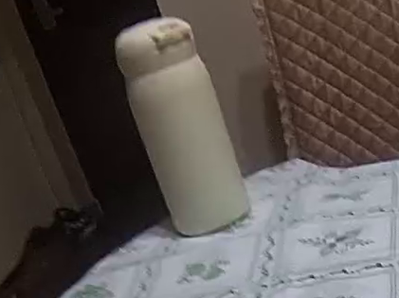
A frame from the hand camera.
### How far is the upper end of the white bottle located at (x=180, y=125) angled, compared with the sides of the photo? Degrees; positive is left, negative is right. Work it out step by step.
Ends: upper (x=148, y=20); lower (x=214, y=230)
Result: 17

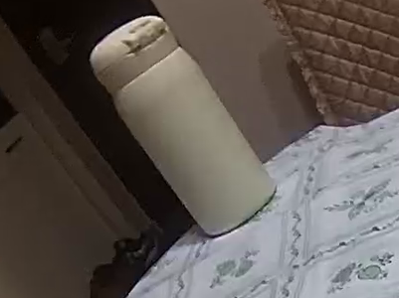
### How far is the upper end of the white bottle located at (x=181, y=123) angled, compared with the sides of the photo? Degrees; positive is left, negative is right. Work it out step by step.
Ends: upper (x=119, y=27); lower (x=245, y=221)
Result: 33

